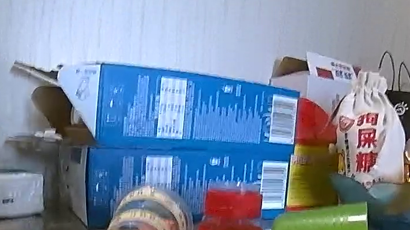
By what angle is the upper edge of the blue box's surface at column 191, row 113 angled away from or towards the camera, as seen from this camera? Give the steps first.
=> Normal (right, down, forward): [0.48, 0.00, -0.87]
Result: 0 deg
